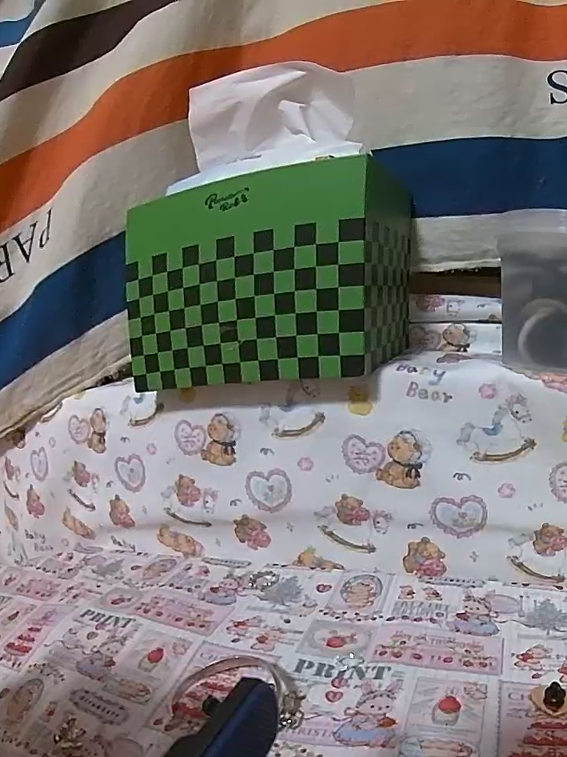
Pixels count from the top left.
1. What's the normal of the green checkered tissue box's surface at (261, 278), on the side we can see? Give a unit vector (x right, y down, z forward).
[-0.41, 0.20, -0.89]
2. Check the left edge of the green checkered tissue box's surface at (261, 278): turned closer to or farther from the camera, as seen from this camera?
Farther
